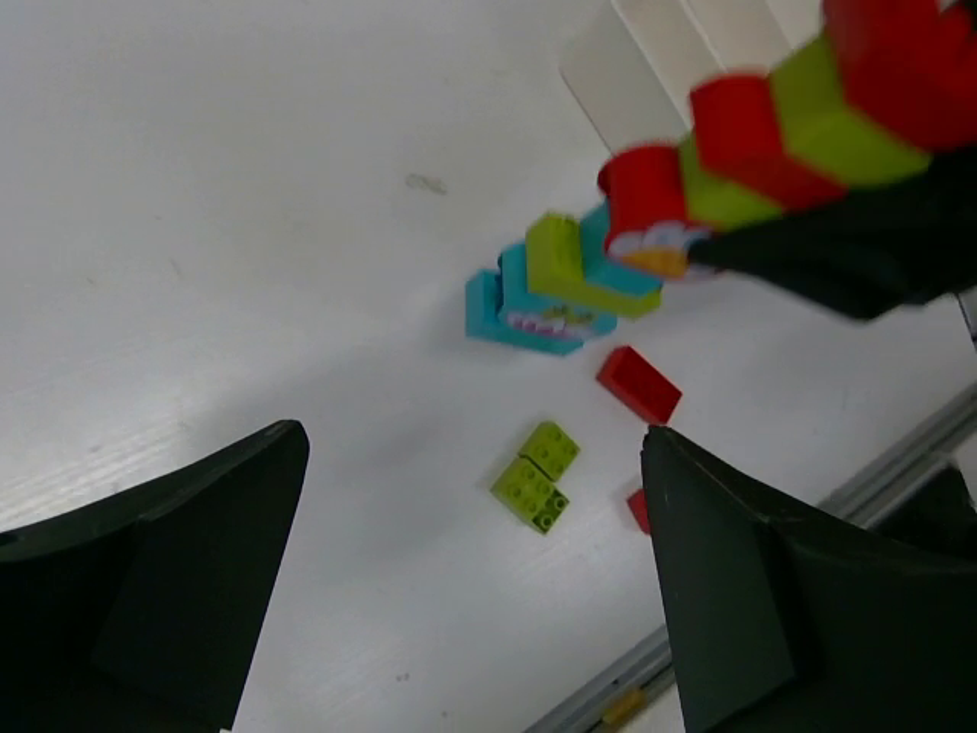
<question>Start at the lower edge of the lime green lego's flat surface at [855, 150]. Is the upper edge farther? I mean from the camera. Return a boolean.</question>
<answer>false</answer>
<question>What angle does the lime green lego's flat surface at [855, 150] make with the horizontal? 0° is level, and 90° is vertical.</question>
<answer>76 degrees</answer>
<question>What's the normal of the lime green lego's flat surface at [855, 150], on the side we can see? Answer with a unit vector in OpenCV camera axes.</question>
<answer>[-0.01, 0.93, -0.36]</answer>
